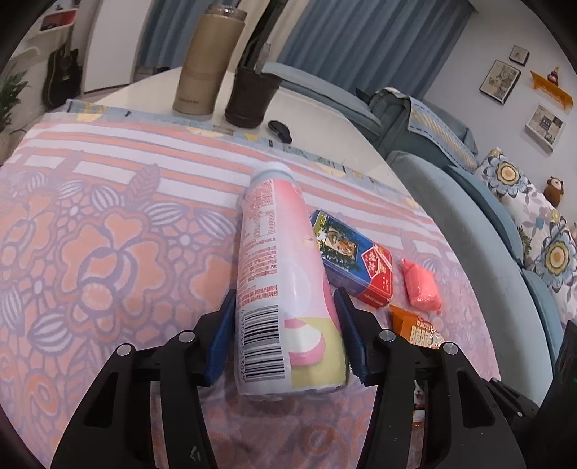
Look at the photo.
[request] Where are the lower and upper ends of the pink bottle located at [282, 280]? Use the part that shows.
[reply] [296, 396] and [270, 162]
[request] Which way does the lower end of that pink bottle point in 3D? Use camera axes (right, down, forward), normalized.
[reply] [0.11, 0.72, -0.69]
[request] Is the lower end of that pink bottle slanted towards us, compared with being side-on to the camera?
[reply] Yep.
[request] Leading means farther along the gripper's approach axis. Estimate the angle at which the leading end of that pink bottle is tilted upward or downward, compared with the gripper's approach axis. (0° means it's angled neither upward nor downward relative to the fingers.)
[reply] 32 degrees upward.
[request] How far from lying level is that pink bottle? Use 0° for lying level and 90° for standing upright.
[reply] 1 degree.
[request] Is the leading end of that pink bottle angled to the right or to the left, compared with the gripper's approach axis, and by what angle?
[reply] 7 degrees to the left.
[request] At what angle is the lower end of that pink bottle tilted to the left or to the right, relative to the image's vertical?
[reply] 6 degrees to the right.
